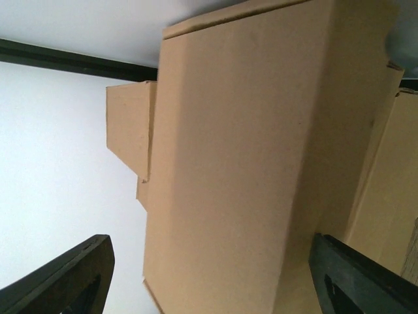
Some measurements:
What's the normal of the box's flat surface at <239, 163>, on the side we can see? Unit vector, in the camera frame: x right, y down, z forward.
[-0.82, 0.03, -0.56]
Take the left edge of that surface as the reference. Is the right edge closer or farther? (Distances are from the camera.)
Closer
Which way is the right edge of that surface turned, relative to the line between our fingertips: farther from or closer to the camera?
Closer to the camera
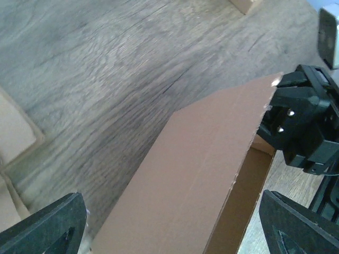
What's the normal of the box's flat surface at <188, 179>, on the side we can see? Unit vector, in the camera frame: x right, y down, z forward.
[-0.73, -0.61, -0.30]
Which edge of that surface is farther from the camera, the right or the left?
The left edge
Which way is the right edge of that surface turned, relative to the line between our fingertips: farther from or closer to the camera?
Closer to the camera
